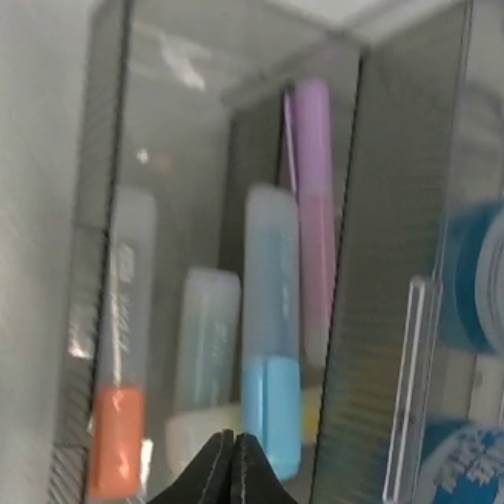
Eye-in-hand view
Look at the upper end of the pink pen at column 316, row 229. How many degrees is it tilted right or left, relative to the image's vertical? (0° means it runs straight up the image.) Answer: Left by 2 degrees
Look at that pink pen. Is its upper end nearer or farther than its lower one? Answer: Farther
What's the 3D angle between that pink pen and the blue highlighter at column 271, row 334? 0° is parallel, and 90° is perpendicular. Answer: 10 degrees
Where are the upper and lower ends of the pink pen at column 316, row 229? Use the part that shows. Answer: column 311, row 77 and column 319, row 366
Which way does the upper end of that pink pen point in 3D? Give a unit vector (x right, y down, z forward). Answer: (-0.01, -0.96, 0.28)
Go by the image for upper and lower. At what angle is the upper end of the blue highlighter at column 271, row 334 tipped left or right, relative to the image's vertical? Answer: Left by 1 degree
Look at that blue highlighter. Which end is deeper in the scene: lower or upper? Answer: Upper
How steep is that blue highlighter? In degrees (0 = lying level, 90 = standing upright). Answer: 21 degrees
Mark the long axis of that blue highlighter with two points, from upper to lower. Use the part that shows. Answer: column 269, row 184 and column 272, row 480
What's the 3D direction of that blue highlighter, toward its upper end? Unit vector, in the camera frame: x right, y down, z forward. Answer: (0.00, -0.89, 0.45)
